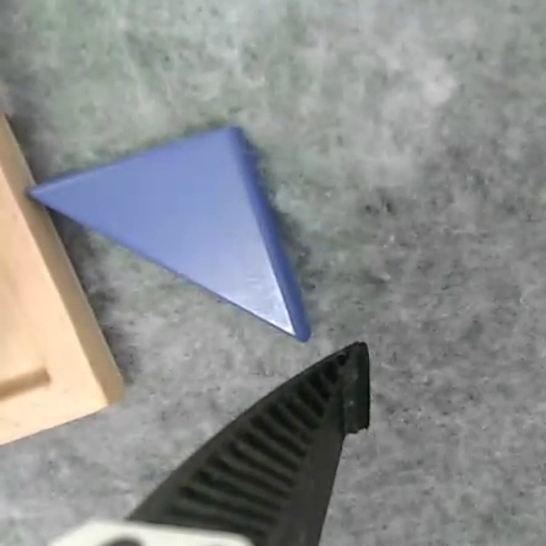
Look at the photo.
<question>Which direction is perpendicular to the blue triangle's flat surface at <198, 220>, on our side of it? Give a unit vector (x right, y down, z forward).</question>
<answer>x=-0.20, y=0.18, z=-0.96</answer>
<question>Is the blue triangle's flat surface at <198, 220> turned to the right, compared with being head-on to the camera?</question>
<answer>No.</answer>
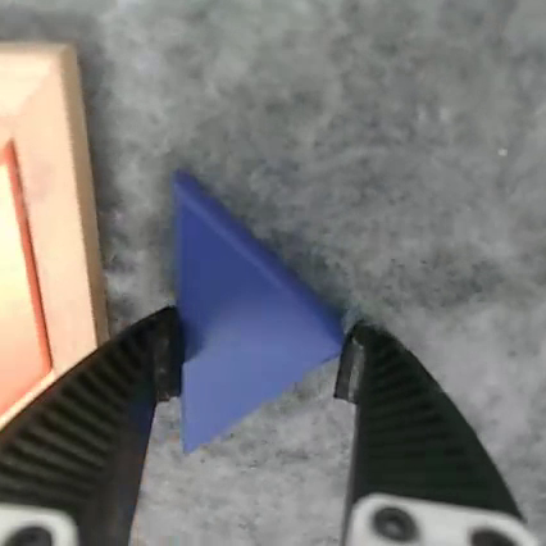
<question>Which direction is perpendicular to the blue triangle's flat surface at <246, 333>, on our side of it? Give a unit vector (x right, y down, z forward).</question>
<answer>x=-0.08, y=0.50, z=-0.86</answer>
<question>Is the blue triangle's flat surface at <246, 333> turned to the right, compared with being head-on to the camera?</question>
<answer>No.</answer>
